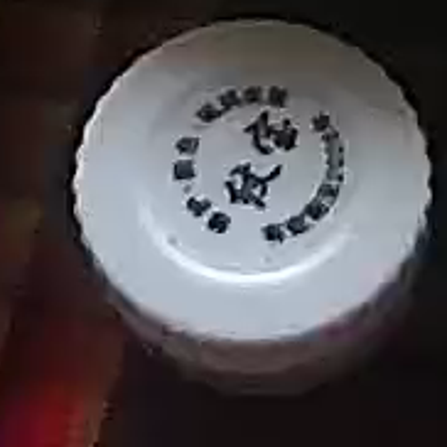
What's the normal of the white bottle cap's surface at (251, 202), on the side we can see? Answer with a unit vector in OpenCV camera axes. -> [-0.04, -0.23, -0.97]
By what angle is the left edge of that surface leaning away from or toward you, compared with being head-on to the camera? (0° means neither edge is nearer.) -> away by 1°
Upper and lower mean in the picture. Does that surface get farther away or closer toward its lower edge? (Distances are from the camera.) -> closer
